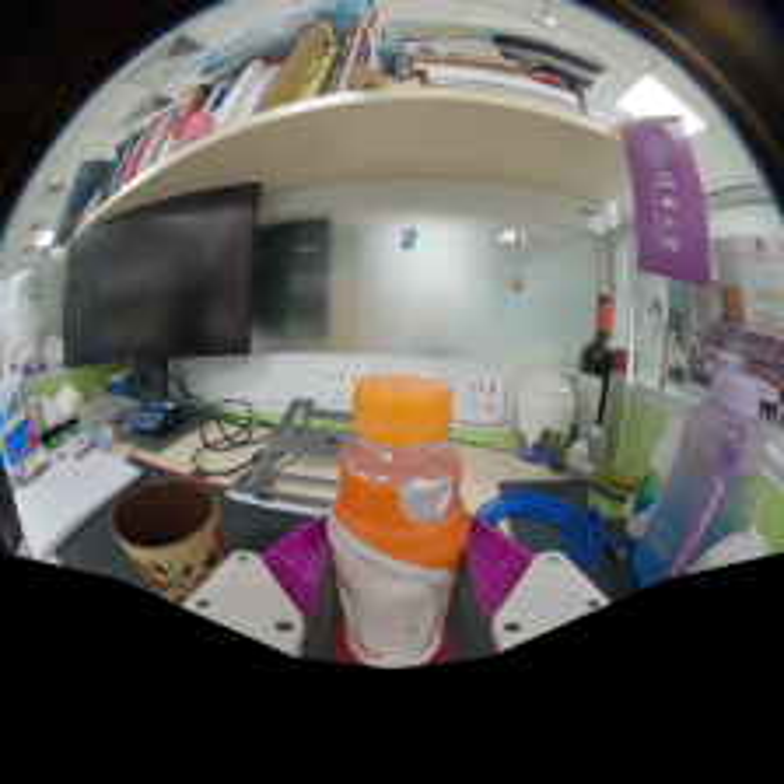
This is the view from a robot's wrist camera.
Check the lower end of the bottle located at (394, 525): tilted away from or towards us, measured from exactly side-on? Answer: Away
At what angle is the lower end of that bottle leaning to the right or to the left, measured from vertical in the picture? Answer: 3° left
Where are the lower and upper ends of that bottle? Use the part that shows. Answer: (387, 666) and (401, 376)
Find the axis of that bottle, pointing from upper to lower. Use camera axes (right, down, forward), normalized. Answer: (-0.04, 0.99, 0.12)
